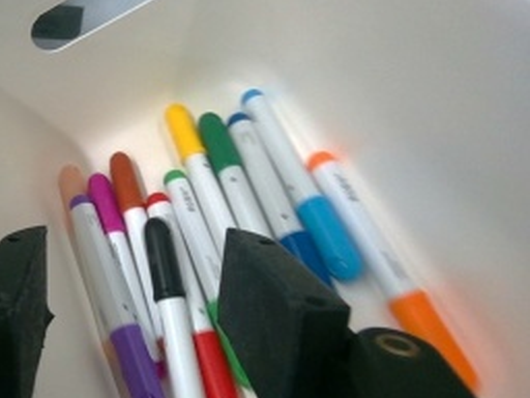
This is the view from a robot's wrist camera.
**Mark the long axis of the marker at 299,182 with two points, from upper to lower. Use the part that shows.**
247,91 and 353,278

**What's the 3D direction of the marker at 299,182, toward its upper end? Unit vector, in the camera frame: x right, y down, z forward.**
[-0.39, -0.80, 0.46]

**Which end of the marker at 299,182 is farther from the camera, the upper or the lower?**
Upper

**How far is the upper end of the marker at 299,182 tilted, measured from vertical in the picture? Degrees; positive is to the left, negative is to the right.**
29

